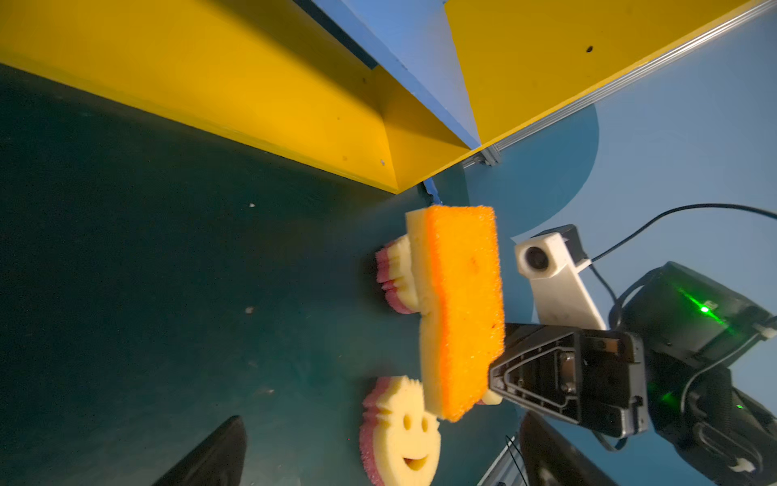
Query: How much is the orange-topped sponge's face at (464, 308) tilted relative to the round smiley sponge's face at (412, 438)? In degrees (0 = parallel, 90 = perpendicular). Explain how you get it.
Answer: Normal (right, down, forward): x=0.65, y=-0.10, z=-0.75
Other normal: x=0.76, y=-0.29, z=-0.59
Result: 16 degrees
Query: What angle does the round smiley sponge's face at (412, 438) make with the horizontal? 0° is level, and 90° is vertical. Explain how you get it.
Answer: Normal (right, down, forward): x=0.76, y=-0.29, z=-0.59
Up: x=0.78, y=-0.29, z=-0.55
Result: 3 degrees
